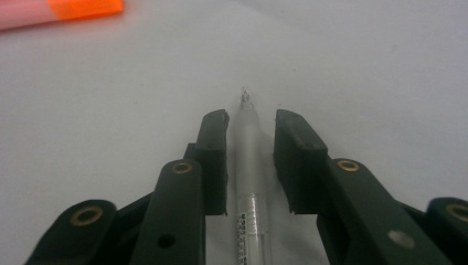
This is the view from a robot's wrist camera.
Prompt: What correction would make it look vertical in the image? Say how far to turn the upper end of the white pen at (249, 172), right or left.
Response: Turn it 3° right.

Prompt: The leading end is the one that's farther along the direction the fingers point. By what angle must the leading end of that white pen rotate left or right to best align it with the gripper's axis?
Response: Turn it 1° right.

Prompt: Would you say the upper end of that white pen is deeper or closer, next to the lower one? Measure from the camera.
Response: Deeper.

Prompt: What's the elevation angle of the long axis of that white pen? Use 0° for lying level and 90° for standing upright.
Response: 7°.

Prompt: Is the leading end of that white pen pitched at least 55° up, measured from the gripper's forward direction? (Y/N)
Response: N

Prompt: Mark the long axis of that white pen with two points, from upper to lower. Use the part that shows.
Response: (245, 89) and (254, 264)

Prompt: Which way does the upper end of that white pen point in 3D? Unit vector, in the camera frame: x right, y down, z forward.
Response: [-0.01, -0.81, 0.58]

